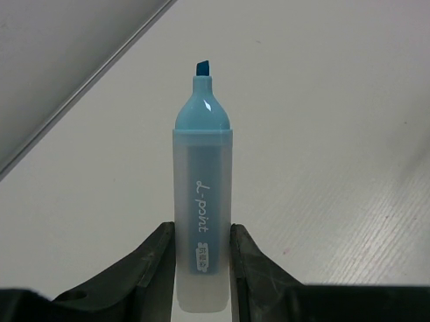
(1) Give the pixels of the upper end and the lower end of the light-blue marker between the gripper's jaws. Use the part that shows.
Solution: (202, 61) and (201, 312)
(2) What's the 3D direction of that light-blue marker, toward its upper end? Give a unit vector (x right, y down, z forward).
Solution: [0.01, -0.98, -0.17]
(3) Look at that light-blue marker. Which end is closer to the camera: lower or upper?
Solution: Upper
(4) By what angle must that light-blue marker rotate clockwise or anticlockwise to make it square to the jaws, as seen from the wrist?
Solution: Turn it anticlockwise by 2 deg
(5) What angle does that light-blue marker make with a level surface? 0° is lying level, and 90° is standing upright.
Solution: 41 deg
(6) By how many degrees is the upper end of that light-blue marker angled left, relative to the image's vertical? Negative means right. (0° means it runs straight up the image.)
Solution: 0
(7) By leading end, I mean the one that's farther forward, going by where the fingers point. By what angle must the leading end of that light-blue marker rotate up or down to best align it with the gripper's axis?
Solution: Turn it down by 55 deg
